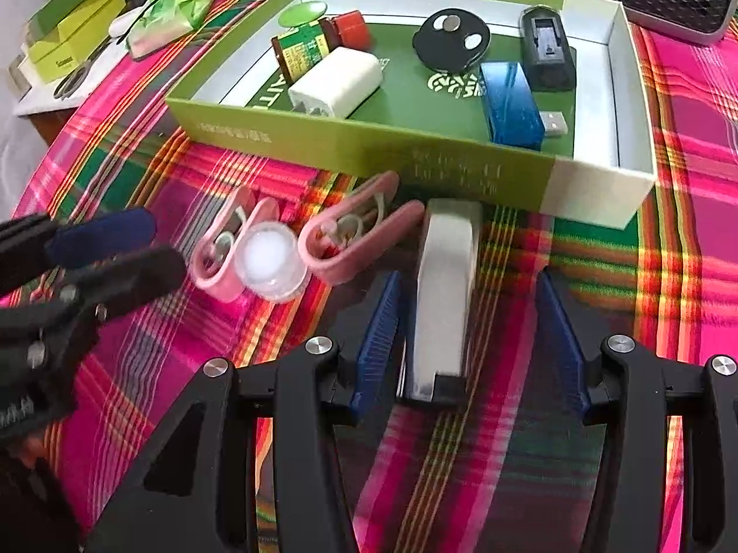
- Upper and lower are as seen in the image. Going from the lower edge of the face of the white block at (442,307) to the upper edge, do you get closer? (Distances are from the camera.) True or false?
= false
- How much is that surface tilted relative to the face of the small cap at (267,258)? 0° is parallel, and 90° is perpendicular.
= 1 deg
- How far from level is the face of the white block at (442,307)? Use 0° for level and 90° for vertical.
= 3 deg
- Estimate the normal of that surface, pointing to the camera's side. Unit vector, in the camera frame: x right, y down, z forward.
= (-0.21, -0.33, -0.92)
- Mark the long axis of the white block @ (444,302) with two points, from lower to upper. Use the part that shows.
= (429,405) and (460,199)
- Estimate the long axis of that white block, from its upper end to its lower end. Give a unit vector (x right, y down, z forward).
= (-0.23, 0.93, -0.29)
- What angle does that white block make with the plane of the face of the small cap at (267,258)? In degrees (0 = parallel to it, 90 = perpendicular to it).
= 2 deg
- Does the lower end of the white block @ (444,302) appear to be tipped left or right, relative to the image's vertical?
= left
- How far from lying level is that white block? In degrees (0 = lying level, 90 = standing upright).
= 2 deg
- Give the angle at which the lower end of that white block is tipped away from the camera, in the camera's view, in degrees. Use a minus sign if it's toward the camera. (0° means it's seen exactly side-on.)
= -16
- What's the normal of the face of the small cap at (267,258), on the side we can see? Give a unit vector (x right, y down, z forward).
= (-0.22, -0.31, -0.92)
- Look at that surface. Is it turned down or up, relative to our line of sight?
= up
